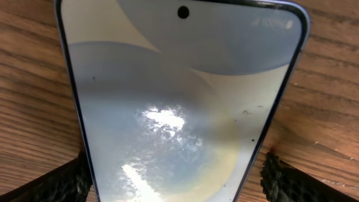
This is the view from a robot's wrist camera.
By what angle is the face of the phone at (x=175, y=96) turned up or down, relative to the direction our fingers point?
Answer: 3 deg down.
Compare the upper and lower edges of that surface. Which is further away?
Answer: The lower edge.
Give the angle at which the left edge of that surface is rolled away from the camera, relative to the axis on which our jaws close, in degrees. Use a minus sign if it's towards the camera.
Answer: 0
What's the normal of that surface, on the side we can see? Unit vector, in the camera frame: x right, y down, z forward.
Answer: x=0.00, y=0.48, z=-0.88
